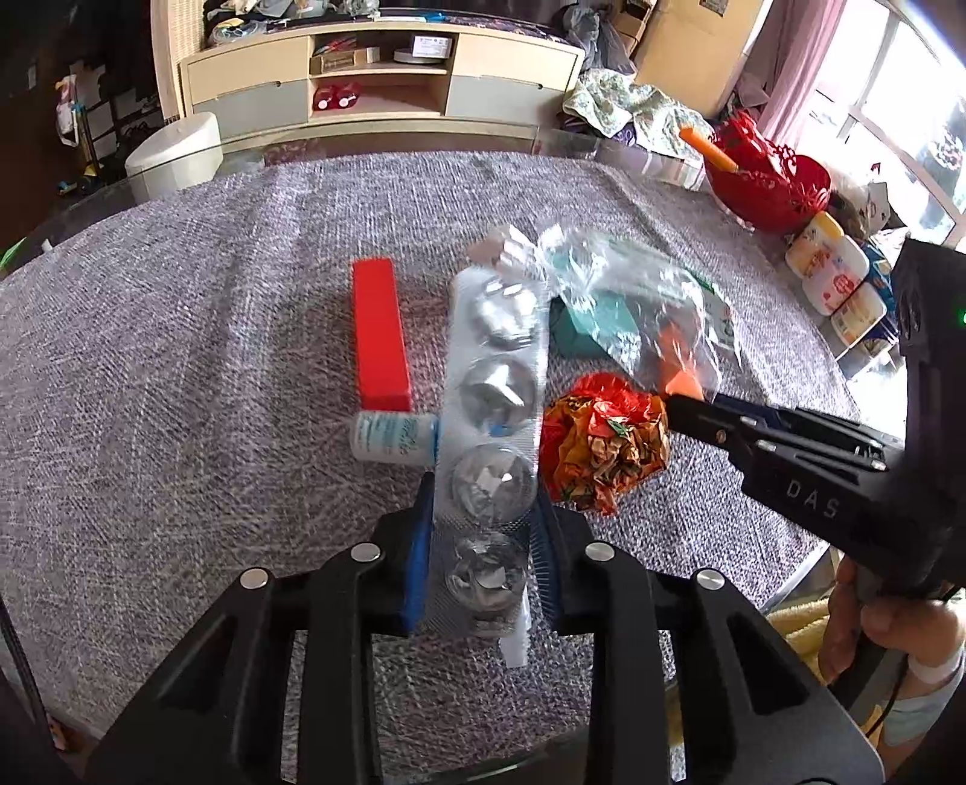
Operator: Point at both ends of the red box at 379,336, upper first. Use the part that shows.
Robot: 372,258 and 388,413
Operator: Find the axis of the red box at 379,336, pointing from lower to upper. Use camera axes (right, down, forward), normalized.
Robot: [-0.24, -0.86, 0.45]
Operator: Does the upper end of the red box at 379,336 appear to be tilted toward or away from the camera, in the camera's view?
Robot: away
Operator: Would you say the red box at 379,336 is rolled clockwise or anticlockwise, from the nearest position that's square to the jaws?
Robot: anticlockwise
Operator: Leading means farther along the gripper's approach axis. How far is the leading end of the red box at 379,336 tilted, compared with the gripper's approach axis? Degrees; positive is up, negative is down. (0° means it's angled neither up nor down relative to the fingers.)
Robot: 46
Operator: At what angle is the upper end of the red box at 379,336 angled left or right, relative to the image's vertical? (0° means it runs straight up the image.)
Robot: 6° left
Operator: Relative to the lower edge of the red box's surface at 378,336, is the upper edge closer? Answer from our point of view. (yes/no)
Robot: no
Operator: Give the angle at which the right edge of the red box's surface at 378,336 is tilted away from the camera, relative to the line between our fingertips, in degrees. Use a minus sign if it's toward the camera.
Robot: 11
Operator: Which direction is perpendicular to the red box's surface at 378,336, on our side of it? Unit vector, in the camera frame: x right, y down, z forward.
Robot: [0.20, -0.50, -0.85]
